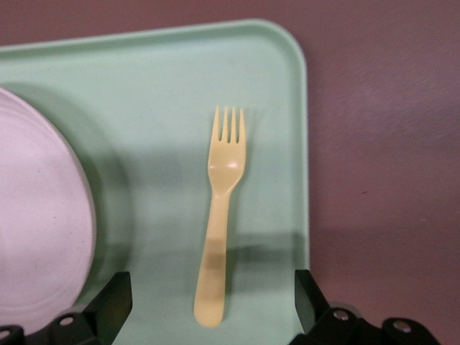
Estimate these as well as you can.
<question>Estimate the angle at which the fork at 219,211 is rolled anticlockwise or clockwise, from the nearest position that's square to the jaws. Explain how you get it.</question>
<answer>Ends: upper 233,107; lower 204,326
Axis, lower to upper (right, down, forward): [0.13, -0.99, -0.08]
Fingers: [0.00, -0.11, 0.99]
Result: clockwise by 8 degrees</answer>
